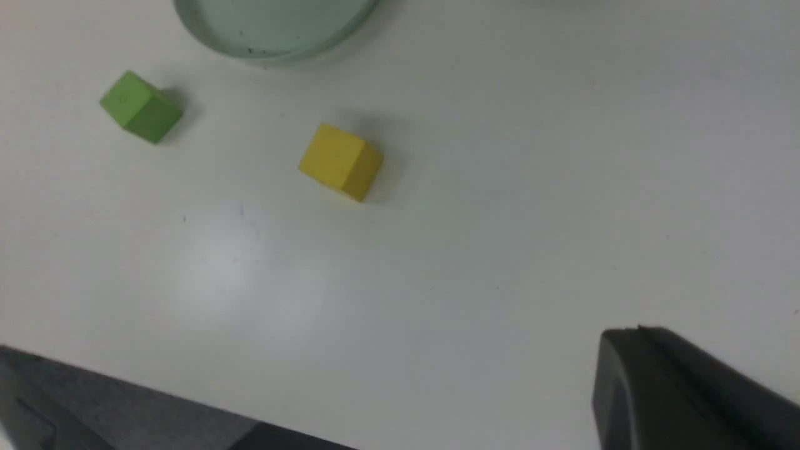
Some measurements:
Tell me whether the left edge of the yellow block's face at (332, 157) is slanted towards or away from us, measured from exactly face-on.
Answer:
away from us
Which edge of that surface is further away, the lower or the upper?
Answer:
the upper edge
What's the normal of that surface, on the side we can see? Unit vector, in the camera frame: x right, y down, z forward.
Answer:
(-0.29, -0.21, -0.93)
